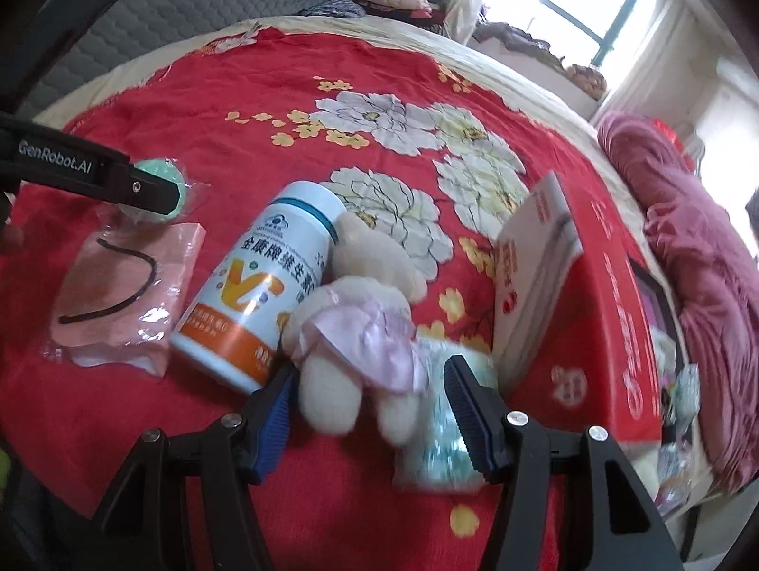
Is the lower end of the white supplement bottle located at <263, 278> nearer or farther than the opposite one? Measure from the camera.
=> Nearer
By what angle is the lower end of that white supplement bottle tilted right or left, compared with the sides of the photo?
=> Left by 32°
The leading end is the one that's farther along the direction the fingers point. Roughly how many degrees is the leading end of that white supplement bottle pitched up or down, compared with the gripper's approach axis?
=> Up by 40°
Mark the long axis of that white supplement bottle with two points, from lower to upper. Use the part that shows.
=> <209, 374> and <325, 188>
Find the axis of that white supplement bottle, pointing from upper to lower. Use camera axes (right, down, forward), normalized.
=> [-0.30, 0.78, -0.55]
